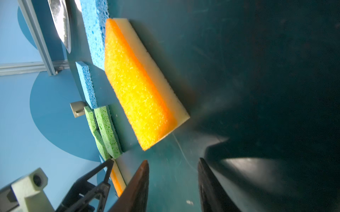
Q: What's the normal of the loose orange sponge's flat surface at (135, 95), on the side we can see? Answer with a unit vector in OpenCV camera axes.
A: x=-0.66, y=0.28, z=-0.69
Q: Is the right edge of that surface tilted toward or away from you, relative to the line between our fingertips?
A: toward
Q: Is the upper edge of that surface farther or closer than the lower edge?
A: closer
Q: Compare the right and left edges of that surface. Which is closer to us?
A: right
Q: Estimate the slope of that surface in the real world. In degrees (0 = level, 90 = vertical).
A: 5 degrees
